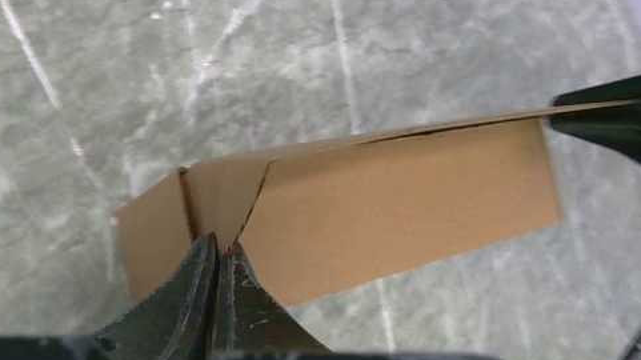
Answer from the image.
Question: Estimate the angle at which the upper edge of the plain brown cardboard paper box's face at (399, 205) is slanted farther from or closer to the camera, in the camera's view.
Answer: farther by 2°

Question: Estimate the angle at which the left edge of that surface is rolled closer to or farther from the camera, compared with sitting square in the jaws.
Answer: closer by 25°

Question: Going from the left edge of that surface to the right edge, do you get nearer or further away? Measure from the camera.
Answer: further away

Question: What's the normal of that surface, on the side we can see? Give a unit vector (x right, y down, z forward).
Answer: x=0.55, y=-0.06, z=-0.83

